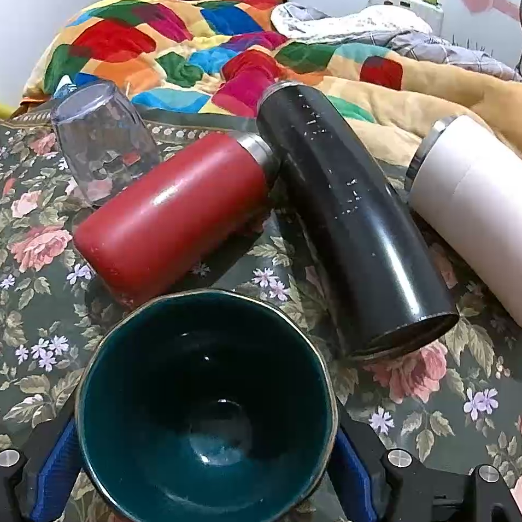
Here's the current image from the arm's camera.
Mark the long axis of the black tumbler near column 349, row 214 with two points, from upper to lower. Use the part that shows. column 272, row 85 and column 406, row 354
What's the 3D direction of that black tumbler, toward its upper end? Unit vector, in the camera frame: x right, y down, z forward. (-0.22, -0.82, 0.53)
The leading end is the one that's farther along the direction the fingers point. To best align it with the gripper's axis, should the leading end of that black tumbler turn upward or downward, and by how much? turn it down by 48 degrees
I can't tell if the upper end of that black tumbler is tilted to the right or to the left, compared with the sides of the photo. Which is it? left
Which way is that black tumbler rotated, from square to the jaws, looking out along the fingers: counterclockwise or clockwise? CCW
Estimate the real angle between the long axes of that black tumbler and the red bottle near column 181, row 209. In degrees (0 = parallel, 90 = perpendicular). 55 degrees
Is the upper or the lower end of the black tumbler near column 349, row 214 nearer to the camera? lower
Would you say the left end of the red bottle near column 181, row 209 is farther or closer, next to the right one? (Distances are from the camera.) closer
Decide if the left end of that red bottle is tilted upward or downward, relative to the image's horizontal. down
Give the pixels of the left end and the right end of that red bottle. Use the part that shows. column 99, row 279 and column 266, row 144
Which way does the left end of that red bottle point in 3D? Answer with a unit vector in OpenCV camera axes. (-0.66, 0.63, -0.40)
